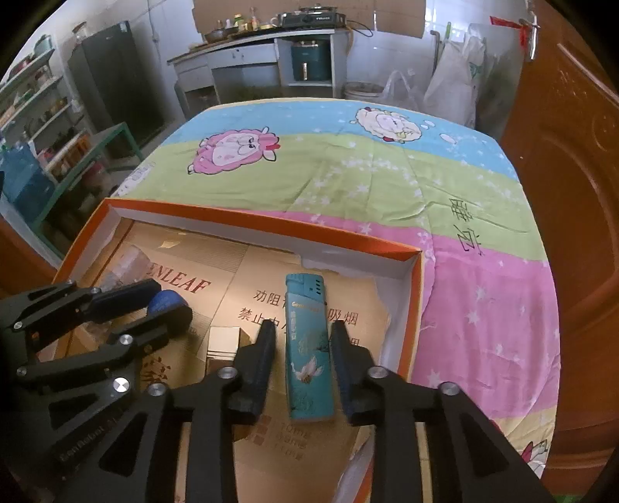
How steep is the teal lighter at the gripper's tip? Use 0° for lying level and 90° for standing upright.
2°
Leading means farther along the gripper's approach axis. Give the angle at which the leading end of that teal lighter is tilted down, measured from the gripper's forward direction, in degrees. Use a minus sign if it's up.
-41
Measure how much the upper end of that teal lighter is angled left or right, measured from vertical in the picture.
2° left
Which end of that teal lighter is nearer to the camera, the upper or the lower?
the lower end
